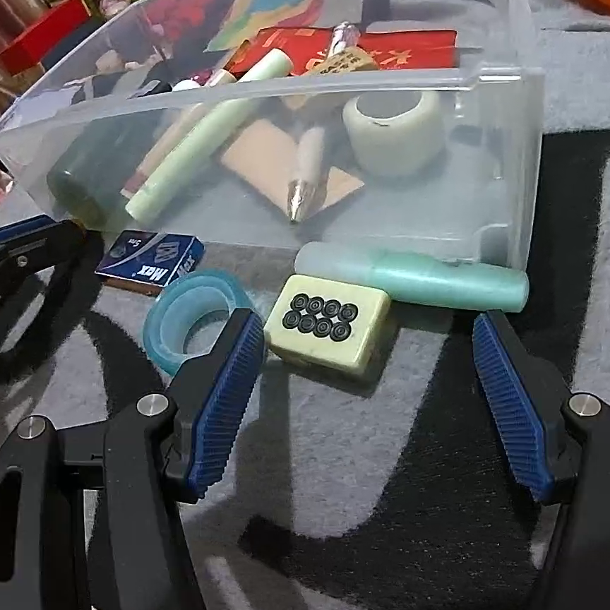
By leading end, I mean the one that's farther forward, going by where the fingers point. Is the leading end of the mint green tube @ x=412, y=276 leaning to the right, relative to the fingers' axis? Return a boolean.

False

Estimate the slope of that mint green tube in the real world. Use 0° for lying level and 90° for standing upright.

4 deg.

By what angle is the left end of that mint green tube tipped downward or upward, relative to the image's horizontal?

Up by 11 deg.

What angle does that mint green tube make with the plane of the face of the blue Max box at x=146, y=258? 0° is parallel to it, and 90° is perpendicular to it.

5 deg.

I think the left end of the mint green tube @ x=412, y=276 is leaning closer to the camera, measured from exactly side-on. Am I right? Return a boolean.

False

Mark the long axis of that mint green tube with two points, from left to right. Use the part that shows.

x=296, y=252 and x=527, y=297

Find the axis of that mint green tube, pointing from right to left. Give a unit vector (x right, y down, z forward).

(-0.89, -0.23, 0.40)

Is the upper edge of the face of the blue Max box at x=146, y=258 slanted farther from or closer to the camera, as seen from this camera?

Farther.

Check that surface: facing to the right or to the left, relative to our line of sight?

Left.

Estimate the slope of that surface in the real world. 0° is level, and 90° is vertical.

1 deg.

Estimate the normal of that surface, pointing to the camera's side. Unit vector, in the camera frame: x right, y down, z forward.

(-0.31, -0.52, -0.79)

